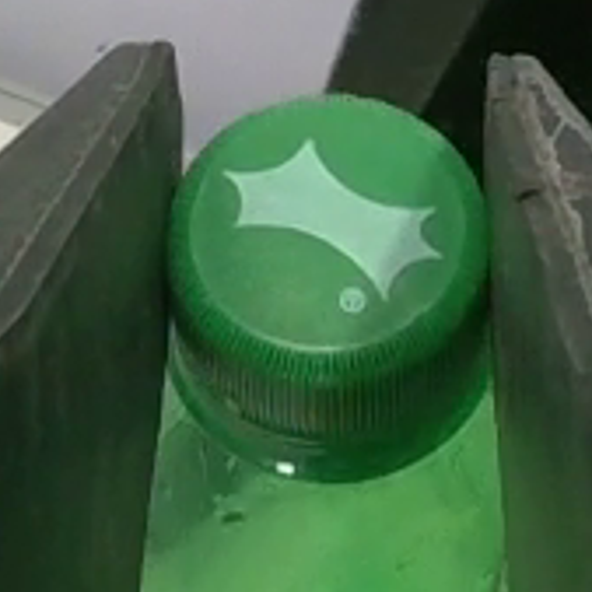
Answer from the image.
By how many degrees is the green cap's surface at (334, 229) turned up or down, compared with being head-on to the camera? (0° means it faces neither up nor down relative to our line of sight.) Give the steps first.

Normal (right, down, forward): (0.01, -0.35, -0.94)
Result: 23 deg up

